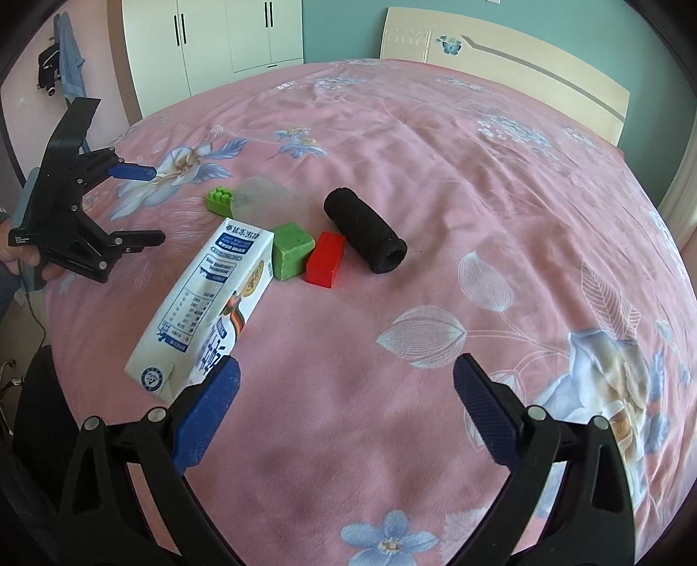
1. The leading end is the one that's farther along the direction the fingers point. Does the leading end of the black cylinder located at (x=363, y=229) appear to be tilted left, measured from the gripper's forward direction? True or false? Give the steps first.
Ends: upper (x=331, y=192); lower (x=395, y=267)
Axis, lower to upper (right, down, forward): x=-0.50, y=-0.73, z=0.47
Fingers: x=-0.01, y=-0.25, z=0.97
Result: true
